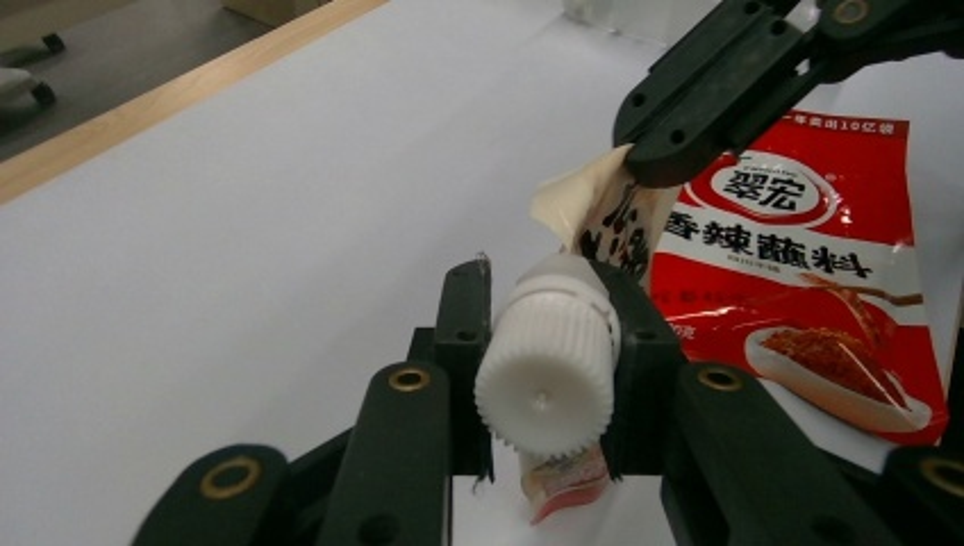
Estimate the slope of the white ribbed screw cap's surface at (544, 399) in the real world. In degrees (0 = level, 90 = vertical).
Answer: 55°
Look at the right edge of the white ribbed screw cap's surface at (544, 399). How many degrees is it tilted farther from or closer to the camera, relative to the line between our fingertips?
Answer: 8° closer
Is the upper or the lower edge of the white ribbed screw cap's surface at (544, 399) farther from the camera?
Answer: lower
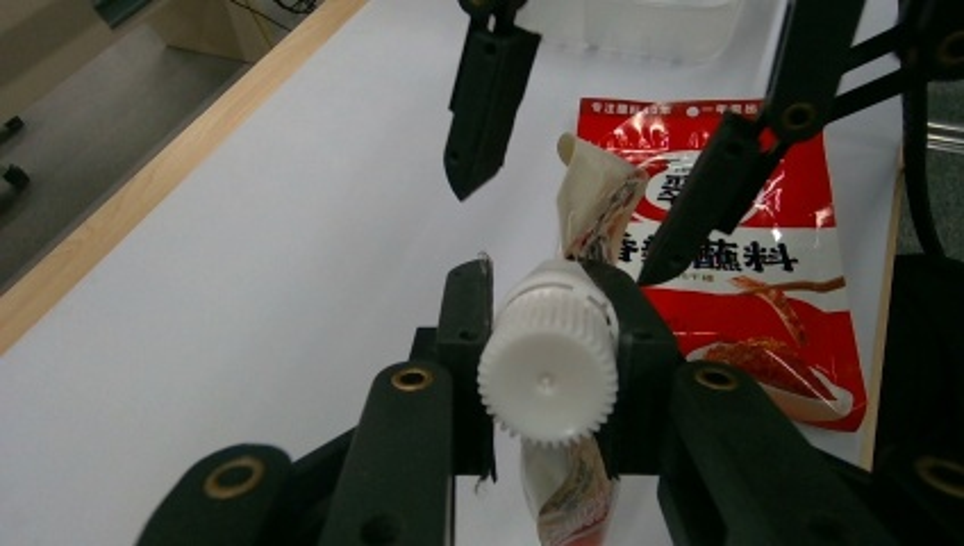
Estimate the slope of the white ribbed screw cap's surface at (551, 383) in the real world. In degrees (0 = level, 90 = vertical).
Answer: 39°
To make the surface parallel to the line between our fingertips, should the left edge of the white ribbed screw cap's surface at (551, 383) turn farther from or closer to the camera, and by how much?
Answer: turn it 3° closer to the camera
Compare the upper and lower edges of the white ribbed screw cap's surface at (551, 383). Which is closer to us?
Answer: upper
